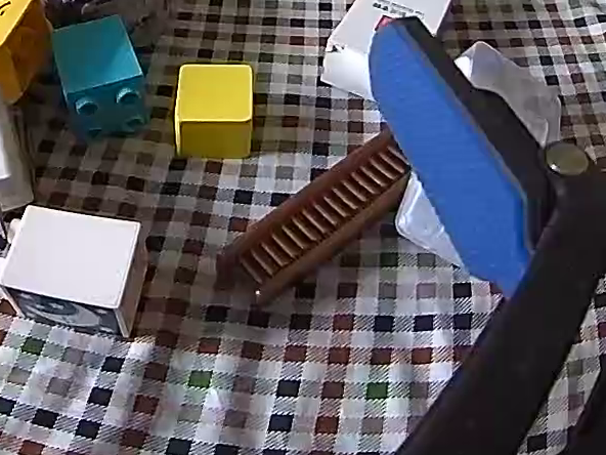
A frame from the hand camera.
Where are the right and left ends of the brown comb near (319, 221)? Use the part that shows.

(405, 149) and (228, 287)

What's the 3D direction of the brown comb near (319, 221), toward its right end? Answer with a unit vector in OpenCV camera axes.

x=0.72, y=-0.57, z=0.39

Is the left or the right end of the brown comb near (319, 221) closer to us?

Left.

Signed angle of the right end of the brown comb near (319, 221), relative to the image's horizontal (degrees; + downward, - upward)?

-38

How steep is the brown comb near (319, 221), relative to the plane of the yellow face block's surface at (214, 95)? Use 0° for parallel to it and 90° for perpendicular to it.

2°.

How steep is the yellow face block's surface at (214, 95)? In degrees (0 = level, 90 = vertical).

2°.

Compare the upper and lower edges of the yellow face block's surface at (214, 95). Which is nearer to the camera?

Lower.

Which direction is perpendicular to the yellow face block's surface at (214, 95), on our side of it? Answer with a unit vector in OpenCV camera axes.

x=0.10, y=-0.44, z=-0.89

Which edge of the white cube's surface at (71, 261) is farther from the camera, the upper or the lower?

Upper.

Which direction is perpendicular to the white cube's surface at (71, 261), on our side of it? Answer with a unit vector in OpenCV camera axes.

x=0.10, y=-0.45, z=-0.89

